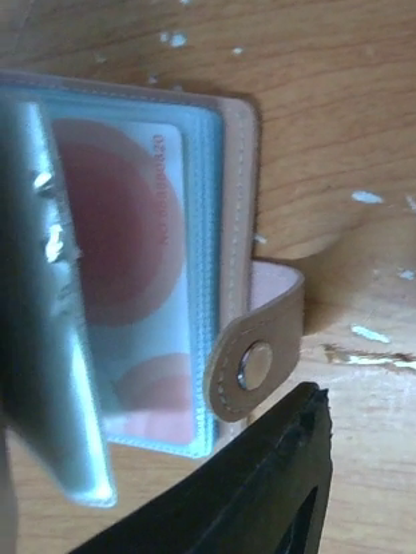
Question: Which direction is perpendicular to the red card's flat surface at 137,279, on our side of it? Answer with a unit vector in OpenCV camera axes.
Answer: [-0.59, 0.28, -0.76]

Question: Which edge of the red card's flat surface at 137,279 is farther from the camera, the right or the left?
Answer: The left edge

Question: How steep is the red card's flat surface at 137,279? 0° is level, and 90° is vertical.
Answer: 0 degrees

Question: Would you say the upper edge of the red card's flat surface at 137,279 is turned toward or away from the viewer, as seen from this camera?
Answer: Toward the viewer

